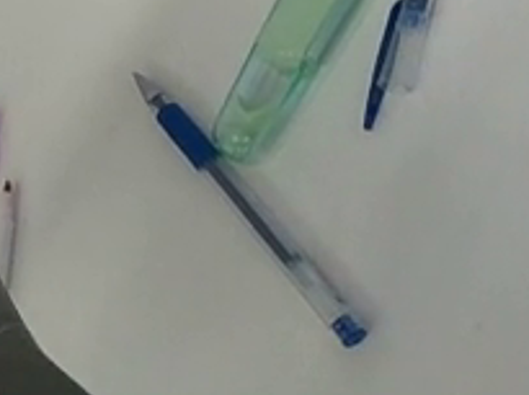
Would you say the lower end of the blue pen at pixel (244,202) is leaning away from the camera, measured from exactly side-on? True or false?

false

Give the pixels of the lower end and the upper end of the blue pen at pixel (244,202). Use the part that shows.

(360,342) and (134,72)

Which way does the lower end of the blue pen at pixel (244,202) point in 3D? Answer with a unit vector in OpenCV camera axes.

[0.58, 0.70, -0.42]

